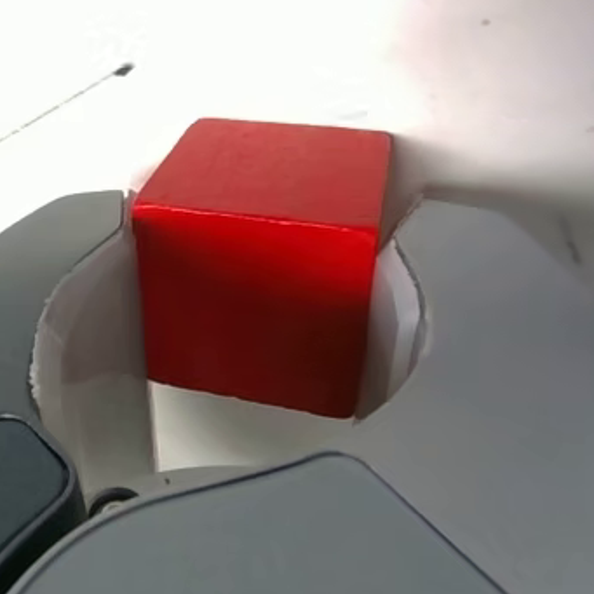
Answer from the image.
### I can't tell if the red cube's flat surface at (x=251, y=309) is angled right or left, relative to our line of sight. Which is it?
left

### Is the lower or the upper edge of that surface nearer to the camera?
the upper edge

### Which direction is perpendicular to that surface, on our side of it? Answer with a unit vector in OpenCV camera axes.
(-0.14, 0.50, -0.85)

